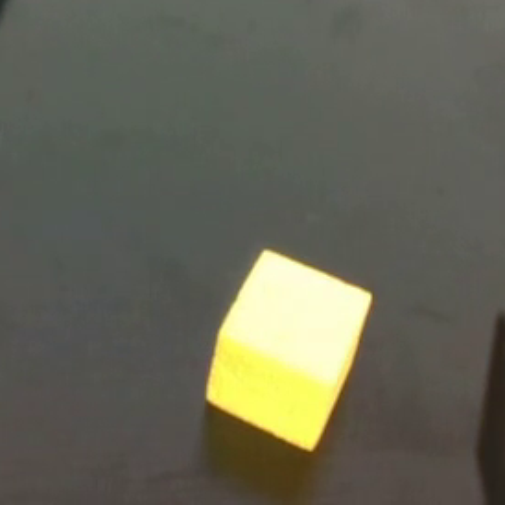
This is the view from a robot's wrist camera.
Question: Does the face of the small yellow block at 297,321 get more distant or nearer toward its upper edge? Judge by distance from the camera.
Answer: more distant

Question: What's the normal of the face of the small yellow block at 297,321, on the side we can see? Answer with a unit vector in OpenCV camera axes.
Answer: [0.16, -0.62, -0.77]

